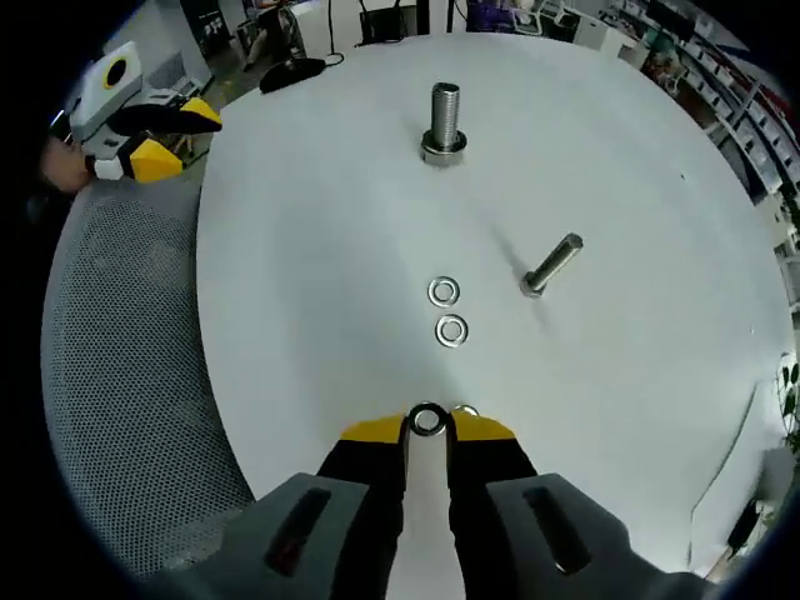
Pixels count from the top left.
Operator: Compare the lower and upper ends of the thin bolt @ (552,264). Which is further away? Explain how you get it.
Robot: Ends: upper (578,236); lower (524,293)
Axis, lower to upper (right, down, forward): [-0.09, -0.31, -0.95]
Result: the lower end
